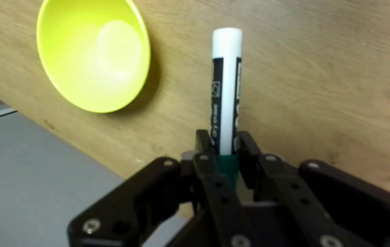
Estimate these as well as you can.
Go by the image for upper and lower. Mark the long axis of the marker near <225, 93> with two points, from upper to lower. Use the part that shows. <228, 27> and <223, 155>
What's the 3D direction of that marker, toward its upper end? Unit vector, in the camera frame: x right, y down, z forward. (0.02, -0.99, -0.14)
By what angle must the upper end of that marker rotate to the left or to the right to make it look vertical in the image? Turn it left by 2 degrees
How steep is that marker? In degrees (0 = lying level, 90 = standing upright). 12 degrees
